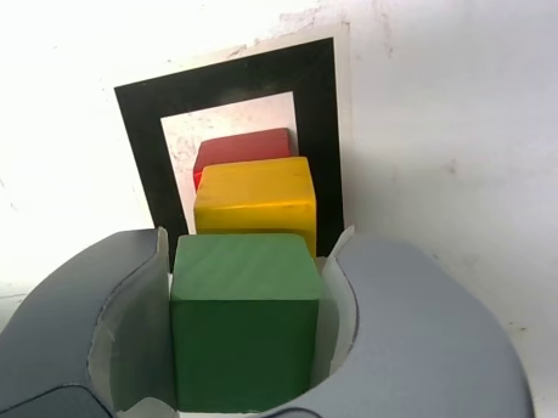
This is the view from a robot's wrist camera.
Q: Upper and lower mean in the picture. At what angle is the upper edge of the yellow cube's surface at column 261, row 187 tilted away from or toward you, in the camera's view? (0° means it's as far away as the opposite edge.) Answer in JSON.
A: {"direction": "away", "degrees": 65}
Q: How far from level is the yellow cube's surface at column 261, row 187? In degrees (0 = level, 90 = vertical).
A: 89 degrees.
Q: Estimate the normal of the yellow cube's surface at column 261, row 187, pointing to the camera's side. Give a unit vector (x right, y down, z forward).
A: (-0.05, -0.89, -0.46)
